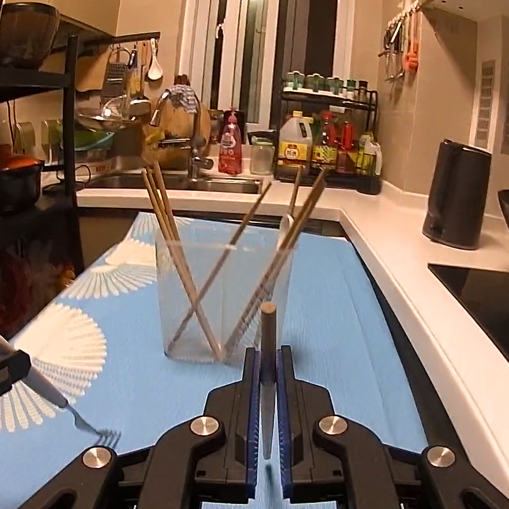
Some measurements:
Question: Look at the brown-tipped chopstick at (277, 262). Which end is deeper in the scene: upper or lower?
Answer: Lower.

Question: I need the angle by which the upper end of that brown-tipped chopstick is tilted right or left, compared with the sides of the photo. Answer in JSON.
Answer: {"direction": "right", "degrees": 29}

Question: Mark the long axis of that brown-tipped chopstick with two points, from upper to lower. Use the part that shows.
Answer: (329, 169) and (226, 354)

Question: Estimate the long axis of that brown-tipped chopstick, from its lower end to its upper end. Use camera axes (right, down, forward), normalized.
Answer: x=0.43, y=-0.82, z=-0.39

